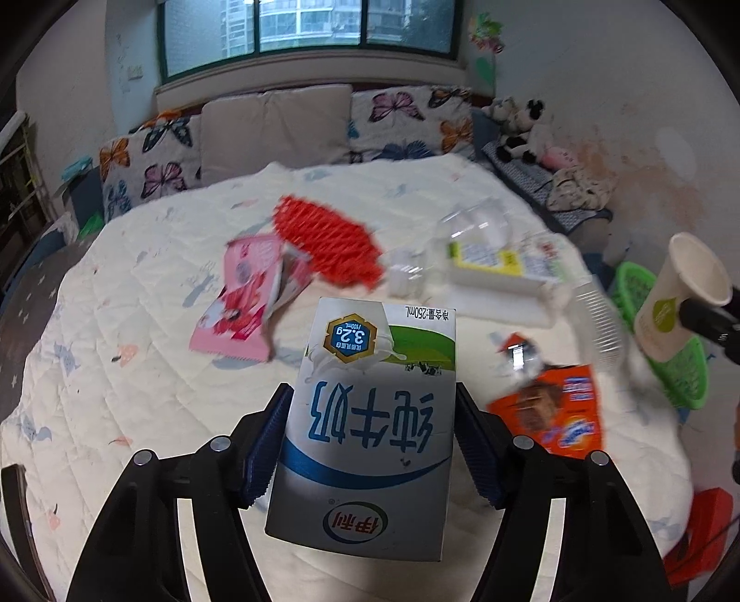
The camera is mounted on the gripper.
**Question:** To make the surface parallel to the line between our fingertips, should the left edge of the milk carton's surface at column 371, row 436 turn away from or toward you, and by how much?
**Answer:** Turn it 4° toward me

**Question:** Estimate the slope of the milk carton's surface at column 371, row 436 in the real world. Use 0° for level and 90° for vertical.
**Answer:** 6°

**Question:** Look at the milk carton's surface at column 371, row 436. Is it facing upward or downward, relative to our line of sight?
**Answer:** Up

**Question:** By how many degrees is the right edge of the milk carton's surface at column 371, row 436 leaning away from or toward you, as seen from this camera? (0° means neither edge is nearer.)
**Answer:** 2° toward

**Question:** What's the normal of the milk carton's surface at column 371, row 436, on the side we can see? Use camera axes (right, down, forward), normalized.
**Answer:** (-0.04, -0.61, -0.79)

